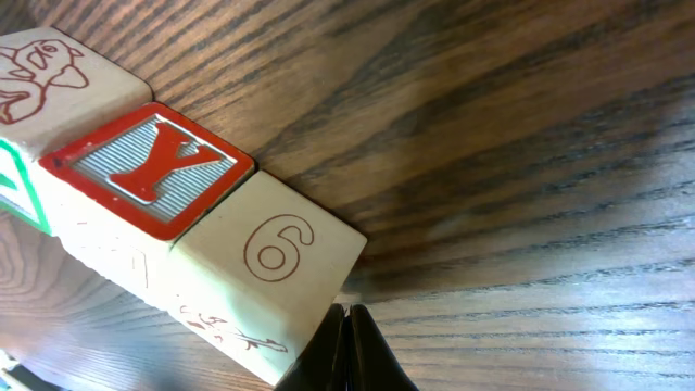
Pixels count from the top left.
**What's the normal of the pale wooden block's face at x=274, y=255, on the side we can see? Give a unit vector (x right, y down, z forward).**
x=0.27, y=-0.56, z=-0.78

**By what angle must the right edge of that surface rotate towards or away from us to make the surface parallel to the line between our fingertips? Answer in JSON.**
{"turn": "towards", "degrees": 15}

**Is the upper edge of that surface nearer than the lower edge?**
no

